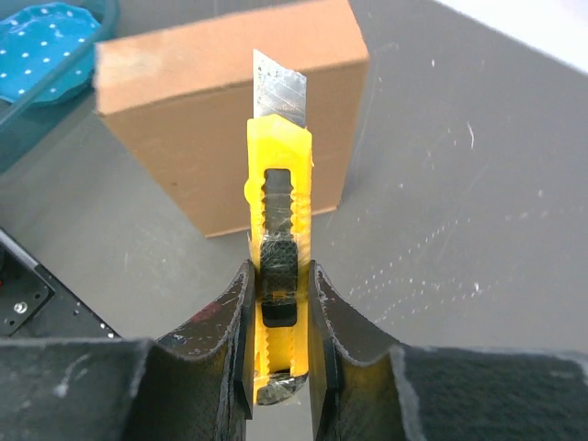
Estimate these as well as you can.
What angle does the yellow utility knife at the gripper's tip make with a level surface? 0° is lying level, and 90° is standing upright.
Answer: 36 degrees
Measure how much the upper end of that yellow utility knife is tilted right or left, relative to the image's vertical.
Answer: 0 degrees
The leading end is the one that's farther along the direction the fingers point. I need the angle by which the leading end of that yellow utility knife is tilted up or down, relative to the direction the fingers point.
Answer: 57 degrees up
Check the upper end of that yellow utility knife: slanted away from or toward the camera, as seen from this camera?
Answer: Toward
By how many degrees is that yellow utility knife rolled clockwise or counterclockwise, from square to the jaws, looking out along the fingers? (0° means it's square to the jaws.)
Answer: 0 degrees
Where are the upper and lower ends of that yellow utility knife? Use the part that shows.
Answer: 279,51 and 280,403
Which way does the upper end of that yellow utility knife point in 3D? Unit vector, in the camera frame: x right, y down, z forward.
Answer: (0.01, -0.96, -0.28)
